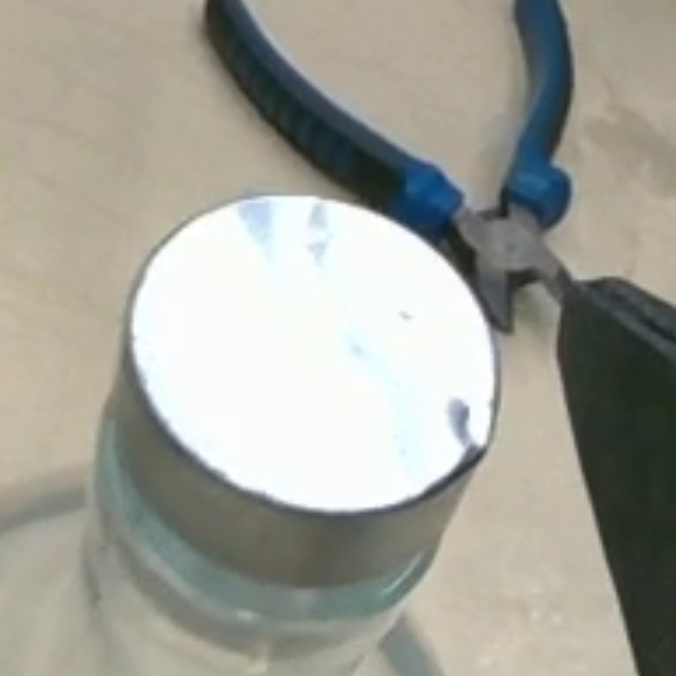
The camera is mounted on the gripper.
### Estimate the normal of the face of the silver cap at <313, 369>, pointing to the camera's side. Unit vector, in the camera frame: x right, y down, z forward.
x=0.21, y=-0.58, z=-0.78

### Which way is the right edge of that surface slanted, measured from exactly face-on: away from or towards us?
Away from us.

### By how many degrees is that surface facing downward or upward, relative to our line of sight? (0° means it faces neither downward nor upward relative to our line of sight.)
35° upward.

